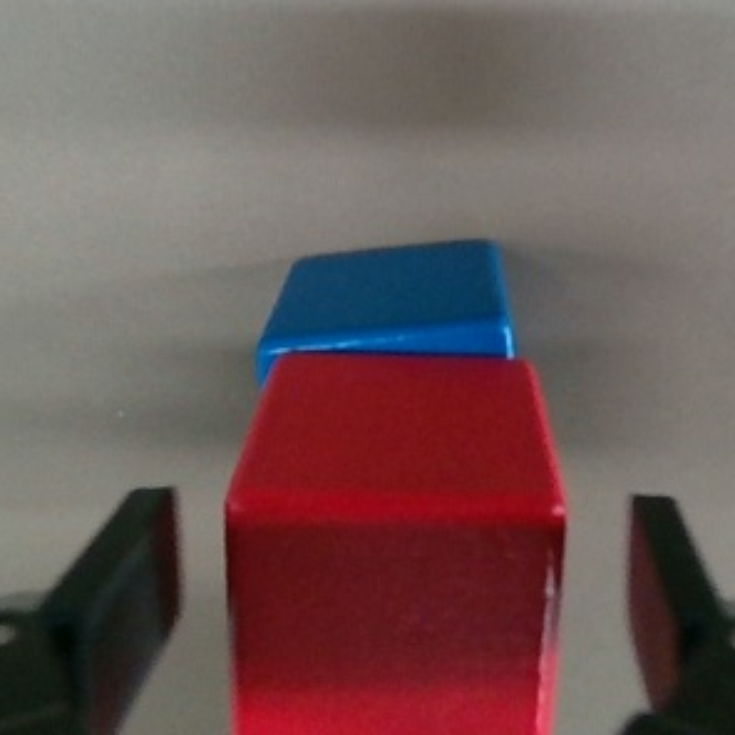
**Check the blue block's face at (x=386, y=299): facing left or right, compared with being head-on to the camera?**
left

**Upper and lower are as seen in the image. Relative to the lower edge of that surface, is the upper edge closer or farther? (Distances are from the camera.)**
farther

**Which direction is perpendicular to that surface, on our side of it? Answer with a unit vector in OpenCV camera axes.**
[-0.13, -0.89, -0.44]

